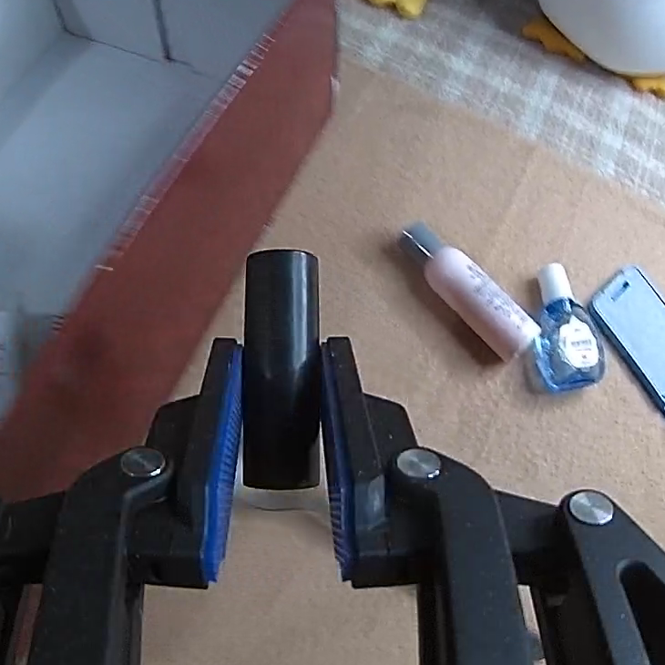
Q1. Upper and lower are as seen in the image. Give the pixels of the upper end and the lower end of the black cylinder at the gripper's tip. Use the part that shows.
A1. <287, 249> and <275, 490>

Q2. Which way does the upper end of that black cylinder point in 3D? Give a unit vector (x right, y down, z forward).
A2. x=0.03, y=-1.00, z=0.07

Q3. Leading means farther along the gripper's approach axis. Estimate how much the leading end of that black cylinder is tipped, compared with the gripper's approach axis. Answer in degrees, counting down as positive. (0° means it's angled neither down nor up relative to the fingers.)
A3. -59

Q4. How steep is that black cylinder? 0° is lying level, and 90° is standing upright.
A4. 13°

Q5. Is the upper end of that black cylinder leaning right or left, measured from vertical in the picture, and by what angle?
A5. 3° right

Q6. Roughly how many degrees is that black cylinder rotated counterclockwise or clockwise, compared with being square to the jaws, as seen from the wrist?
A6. 3° clockwise

